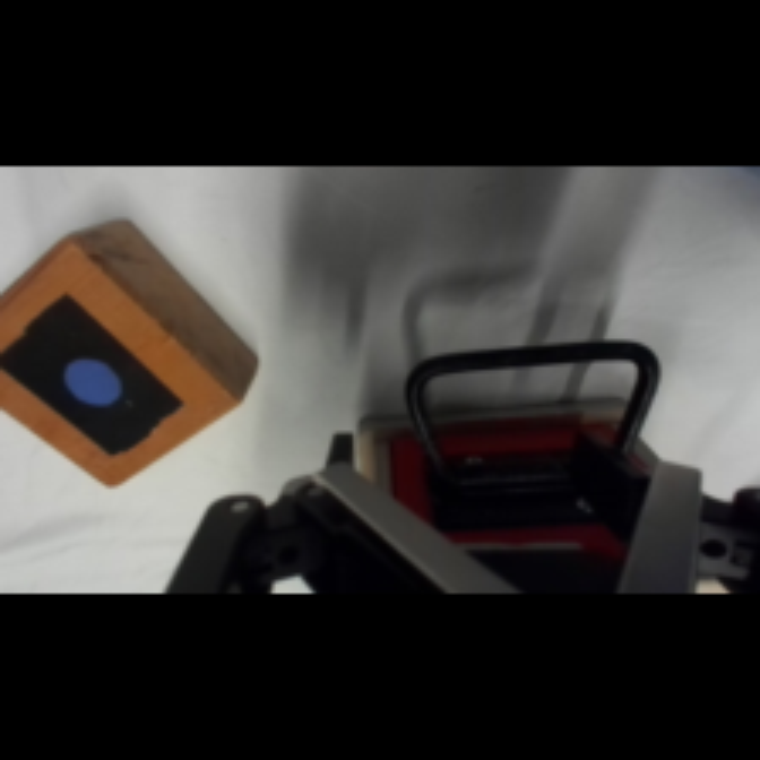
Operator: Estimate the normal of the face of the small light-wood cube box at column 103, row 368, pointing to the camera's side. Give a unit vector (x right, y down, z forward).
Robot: [0.03, 0.45, -0.89]
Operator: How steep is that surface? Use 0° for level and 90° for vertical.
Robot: 0°
